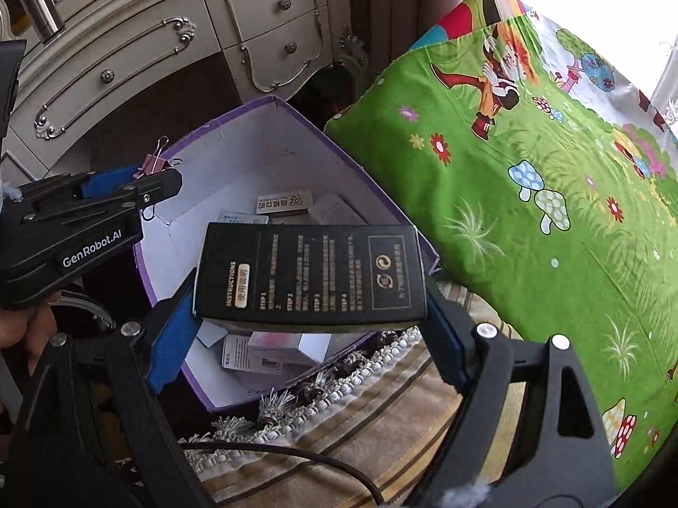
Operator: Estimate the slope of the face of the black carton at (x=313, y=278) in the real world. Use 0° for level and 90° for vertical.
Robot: 2°
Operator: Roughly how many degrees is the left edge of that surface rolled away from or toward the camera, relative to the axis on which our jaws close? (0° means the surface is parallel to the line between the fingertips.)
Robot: 4° away
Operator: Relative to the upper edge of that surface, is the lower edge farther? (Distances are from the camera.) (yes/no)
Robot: no
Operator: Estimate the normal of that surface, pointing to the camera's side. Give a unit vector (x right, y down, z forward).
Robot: (0.02, -0.35, -0.94)
